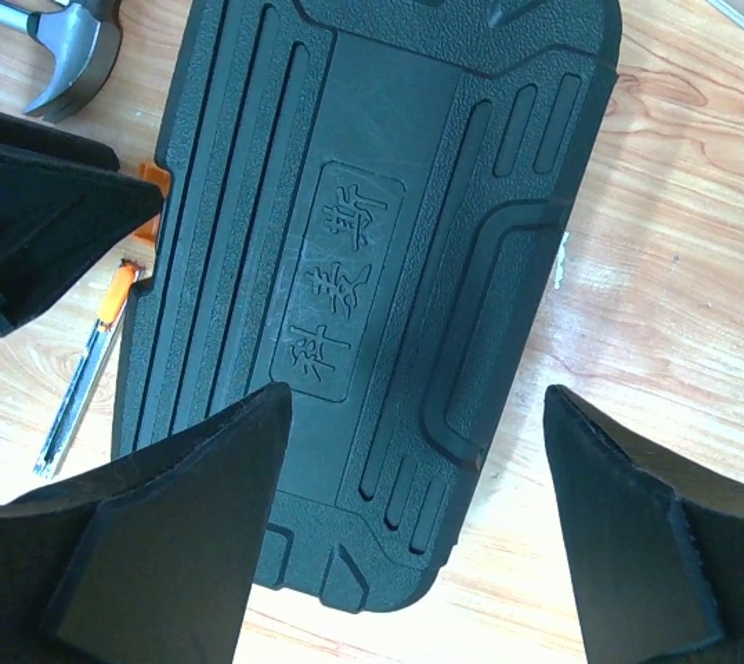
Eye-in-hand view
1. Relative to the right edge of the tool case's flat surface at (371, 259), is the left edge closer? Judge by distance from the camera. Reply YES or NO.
NO
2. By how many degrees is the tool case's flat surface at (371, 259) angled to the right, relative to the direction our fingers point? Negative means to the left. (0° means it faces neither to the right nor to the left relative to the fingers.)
-4
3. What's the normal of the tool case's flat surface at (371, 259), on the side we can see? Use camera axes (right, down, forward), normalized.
[-0.17, 0.18, -0.97]
